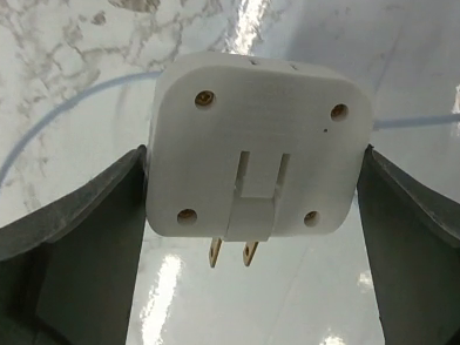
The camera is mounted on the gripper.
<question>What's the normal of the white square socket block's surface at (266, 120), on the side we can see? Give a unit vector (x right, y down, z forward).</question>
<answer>(0.14, 0.51, -0.85)</answer>
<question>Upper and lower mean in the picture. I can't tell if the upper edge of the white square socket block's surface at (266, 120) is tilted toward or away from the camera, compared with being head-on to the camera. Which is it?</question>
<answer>toward the camera</answer>
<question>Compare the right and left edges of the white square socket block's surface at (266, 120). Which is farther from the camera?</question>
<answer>the right edge</answer>
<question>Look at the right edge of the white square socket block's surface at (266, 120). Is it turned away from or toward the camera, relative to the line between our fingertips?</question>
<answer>away from the camera</answer>
